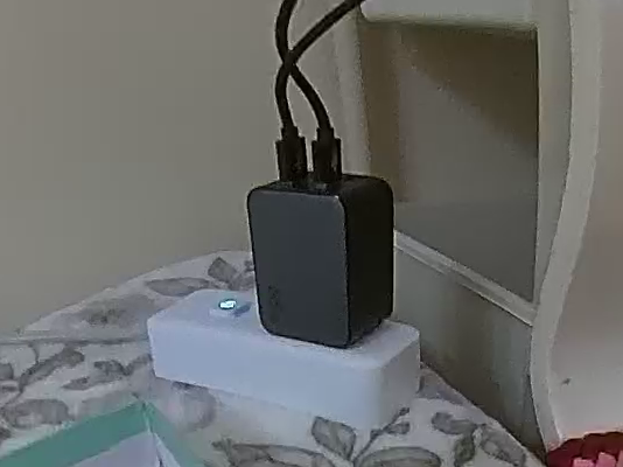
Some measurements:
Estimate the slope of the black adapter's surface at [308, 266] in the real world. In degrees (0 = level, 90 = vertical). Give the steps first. Normal (right, down, forward): (-0.45, 0.29, -0.85)
Up: (-0.07, -0.95, -0.30)
Result: 89 degrees
